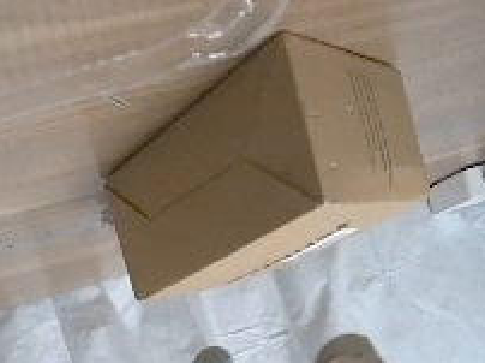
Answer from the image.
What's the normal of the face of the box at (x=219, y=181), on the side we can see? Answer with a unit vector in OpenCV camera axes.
(-0.51, -0.07, -0.85)

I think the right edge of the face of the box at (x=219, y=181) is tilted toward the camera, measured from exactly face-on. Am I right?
Yes.

